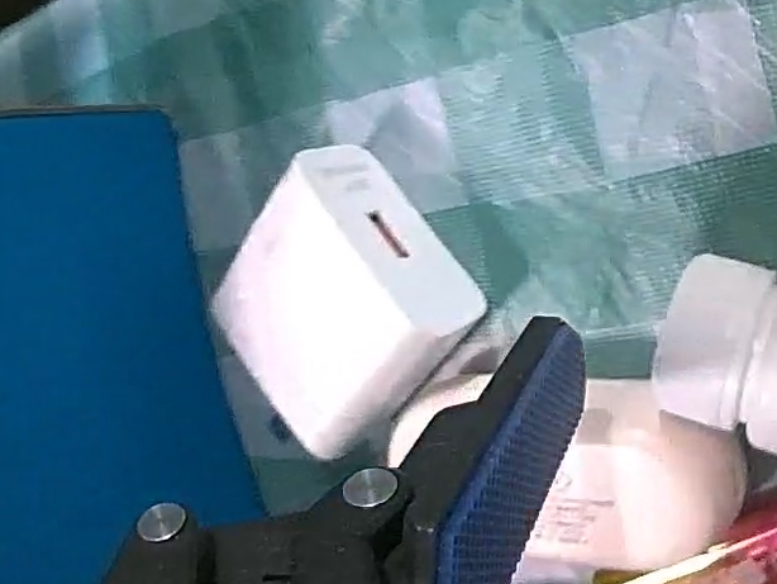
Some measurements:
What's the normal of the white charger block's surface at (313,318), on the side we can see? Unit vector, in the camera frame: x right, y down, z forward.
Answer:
x=-0.60, y=0.23, z=-0.77
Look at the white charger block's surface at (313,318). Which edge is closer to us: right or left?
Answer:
The right edge
